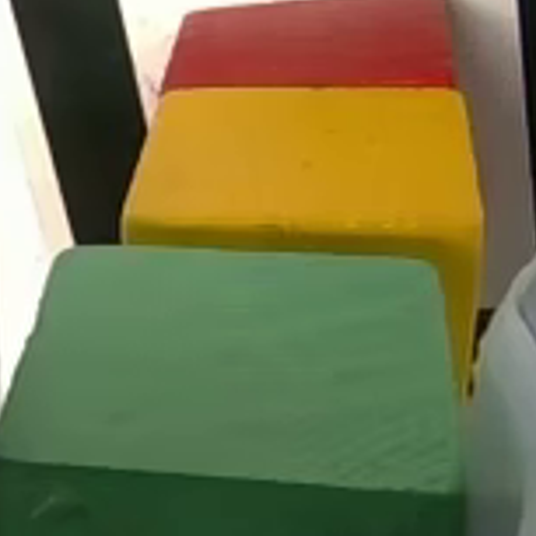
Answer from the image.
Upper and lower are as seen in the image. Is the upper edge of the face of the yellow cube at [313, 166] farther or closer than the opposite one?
Farther.

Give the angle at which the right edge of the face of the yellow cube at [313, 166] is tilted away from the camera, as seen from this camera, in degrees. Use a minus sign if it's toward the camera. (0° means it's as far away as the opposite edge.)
-1

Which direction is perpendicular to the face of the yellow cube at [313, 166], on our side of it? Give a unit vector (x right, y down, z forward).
x=-0.02, y=-0.83, z=-0.55

